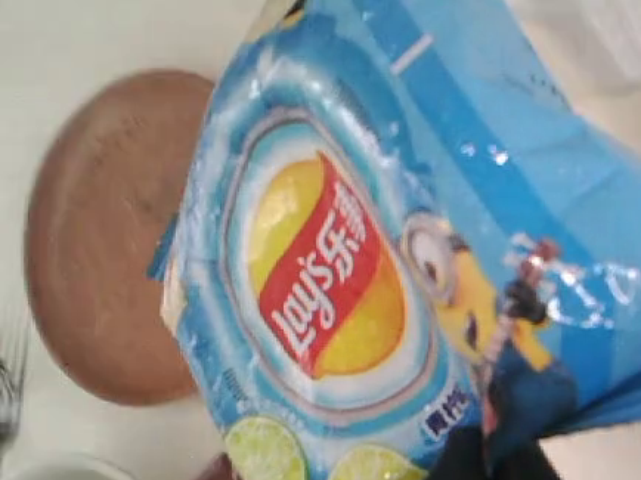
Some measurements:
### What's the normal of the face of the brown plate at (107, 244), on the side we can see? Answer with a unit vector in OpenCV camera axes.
x=-0.54, y=-0.13, z=-0.83

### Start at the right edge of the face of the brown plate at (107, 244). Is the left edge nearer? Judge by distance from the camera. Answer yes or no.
no

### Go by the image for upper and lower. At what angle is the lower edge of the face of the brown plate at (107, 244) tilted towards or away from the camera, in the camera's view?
towards the camera by 10°

